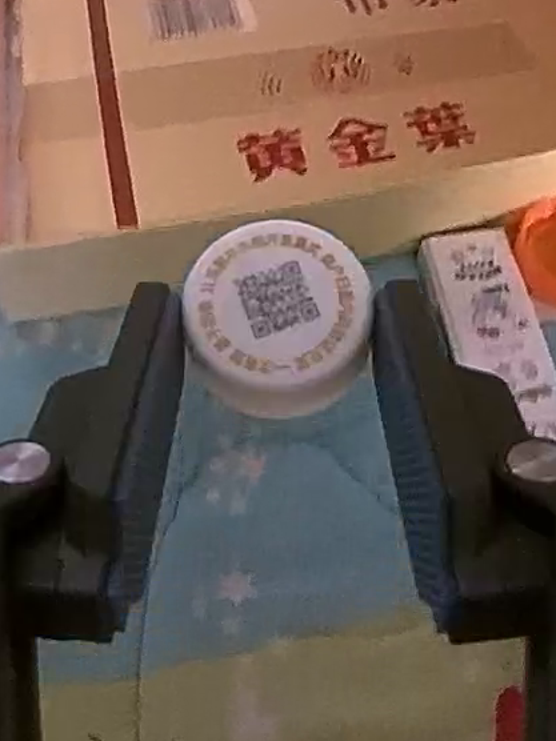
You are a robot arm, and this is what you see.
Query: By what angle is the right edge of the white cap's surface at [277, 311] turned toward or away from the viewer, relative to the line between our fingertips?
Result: 1 degree toward the viewer
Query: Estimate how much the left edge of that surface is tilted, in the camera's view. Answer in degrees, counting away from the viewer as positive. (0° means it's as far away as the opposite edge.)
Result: 1
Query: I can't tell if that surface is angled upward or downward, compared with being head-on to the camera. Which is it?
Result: Upward
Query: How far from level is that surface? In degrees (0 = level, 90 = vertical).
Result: 10 degrees
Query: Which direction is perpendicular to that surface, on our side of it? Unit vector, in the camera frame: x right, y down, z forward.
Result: x=-0.02, y=-0.31, z=-0.95
